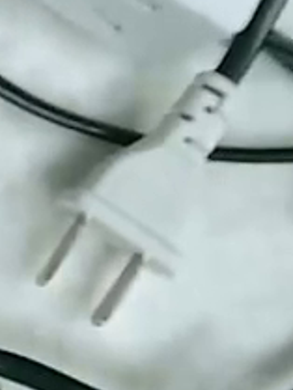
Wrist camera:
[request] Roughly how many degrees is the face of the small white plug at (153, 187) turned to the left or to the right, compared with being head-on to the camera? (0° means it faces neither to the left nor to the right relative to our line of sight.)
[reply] 27 degrees to the right
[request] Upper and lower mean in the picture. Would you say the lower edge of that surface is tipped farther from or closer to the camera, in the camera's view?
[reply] closer to the camera
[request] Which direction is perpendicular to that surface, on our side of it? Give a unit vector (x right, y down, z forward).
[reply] x=0.45, y=-0.12, z=-0.88
